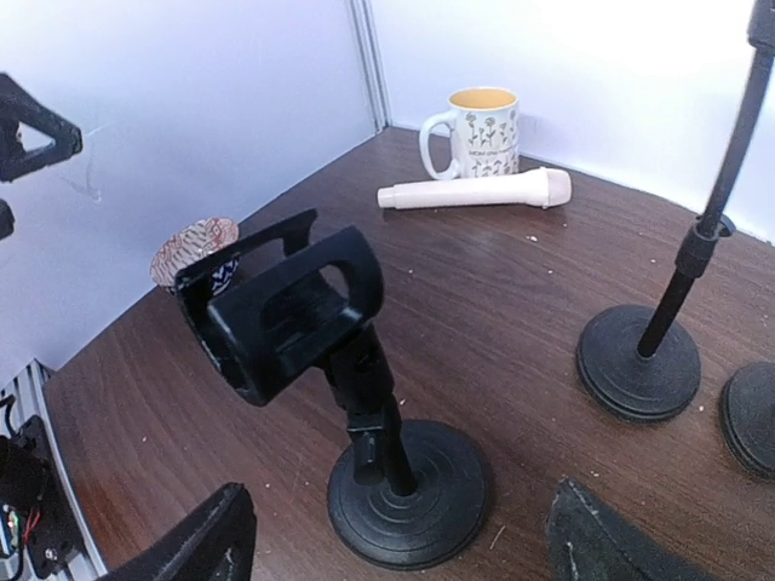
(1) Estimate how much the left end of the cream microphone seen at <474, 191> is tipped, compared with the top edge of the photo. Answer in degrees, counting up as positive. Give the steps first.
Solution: Ends: left <377, 199>; right <571, 187>
Result: -4
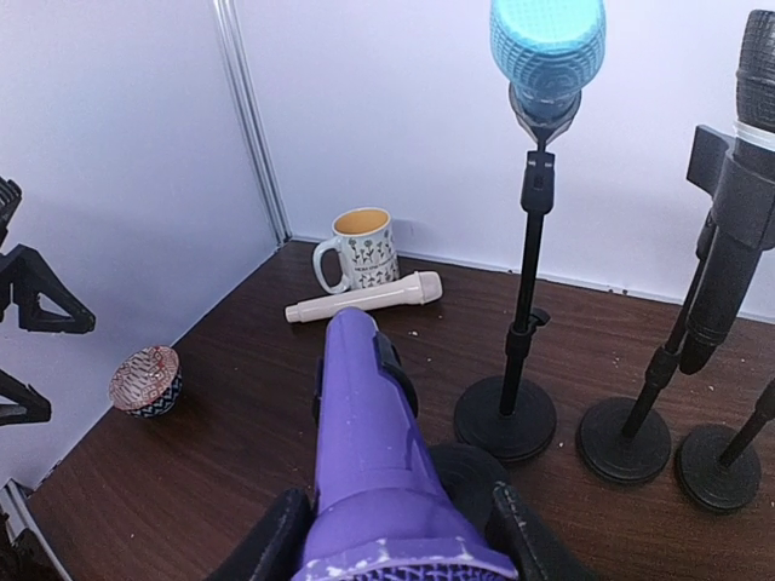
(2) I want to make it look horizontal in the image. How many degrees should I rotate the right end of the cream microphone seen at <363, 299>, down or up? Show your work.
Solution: Ends: right <441, 284>; left <285, 314>
Result: Turn it down by 11 deg.
